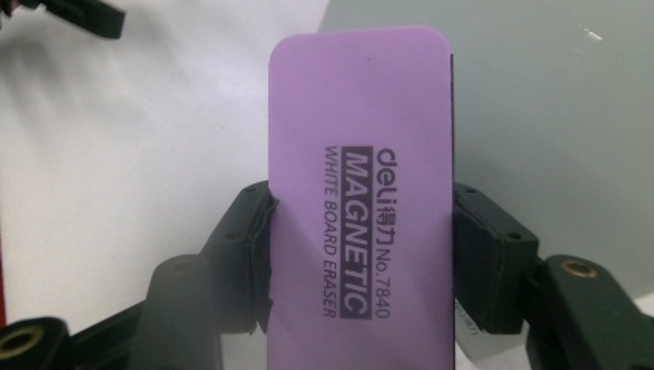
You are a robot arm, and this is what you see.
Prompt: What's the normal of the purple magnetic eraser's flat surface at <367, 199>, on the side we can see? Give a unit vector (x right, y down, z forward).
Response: x=-0.12, y=-0.05, z=-0.99

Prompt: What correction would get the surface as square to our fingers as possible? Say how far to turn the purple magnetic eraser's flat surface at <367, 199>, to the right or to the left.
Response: Turn it to the right by 8 degrees.

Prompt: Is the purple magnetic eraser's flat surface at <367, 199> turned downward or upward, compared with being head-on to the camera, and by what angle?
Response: 0 degrees.

